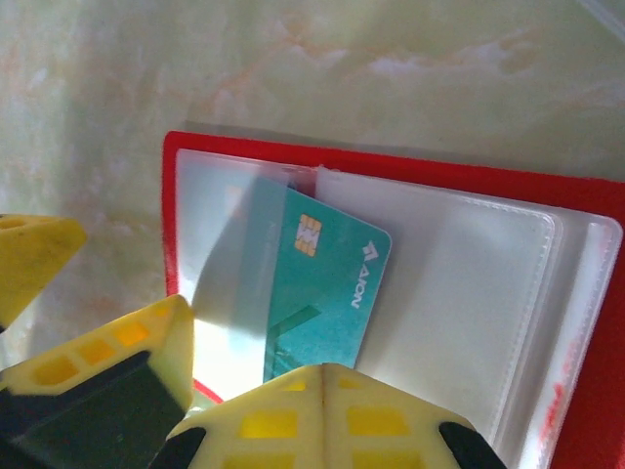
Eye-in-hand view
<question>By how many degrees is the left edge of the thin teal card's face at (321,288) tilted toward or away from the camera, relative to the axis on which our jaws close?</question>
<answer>Away by 34 degrees.</answer>
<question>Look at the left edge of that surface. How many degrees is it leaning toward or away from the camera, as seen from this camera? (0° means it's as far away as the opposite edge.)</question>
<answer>Away by 34 degrees.</answer>
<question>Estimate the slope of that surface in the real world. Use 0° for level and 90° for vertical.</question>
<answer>3 degrees.</answer>
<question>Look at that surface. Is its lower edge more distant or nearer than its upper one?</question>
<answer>More distant.</answer>
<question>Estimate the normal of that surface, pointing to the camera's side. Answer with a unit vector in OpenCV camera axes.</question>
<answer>[-0.57, 0.13, -0.81]</answer>
